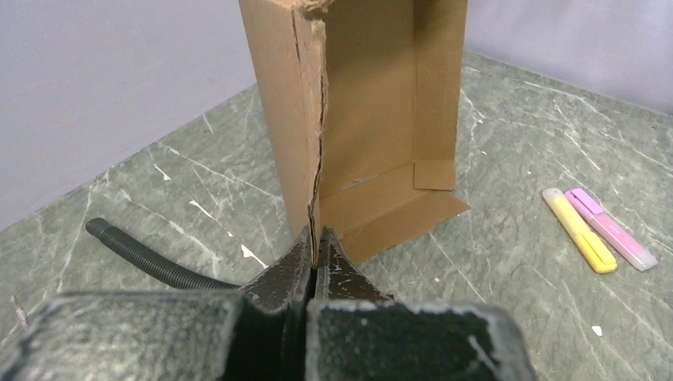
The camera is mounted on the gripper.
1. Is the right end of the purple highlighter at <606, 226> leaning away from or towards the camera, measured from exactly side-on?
Towards the camera
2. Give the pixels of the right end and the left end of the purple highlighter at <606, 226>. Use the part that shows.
<649, 268> and <569, 189>
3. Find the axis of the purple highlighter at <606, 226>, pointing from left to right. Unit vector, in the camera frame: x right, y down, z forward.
[0.35, 0.73, -0.58]
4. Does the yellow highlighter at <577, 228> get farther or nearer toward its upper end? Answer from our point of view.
Farther
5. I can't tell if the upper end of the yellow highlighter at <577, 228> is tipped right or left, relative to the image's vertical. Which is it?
Left
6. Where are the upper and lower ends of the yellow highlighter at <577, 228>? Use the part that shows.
<547, 188> and <609, 271>
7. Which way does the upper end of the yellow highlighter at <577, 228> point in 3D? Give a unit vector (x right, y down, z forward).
[-0.13, -0.73, 0.67]
